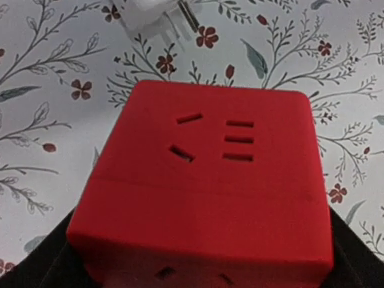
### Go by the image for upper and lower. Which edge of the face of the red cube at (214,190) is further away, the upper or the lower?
Upper

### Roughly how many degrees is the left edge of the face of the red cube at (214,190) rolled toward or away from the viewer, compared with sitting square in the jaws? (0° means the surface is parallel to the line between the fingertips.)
1° toward

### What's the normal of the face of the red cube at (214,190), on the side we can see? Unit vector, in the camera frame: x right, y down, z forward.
x=0.00, y=-0.69, z=-0.73

